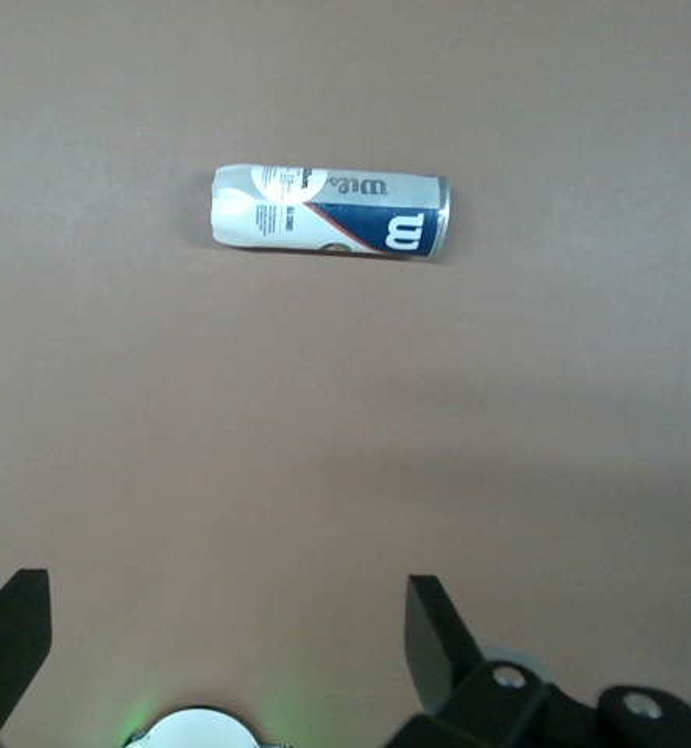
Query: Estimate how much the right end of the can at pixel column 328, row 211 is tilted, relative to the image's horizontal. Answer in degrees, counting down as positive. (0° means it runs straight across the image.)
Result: 5
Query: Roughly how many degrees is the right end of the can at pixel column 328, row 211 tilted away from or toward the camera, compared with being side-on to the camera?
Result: 3° away
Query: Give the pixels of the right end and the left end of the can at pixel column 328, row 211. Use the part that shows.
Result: column 448, row 222 and column 212, row 200
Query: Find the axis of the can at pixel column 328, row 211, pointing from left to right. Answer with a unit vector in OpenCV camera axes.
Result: (0.99, 0.10, 0.11)
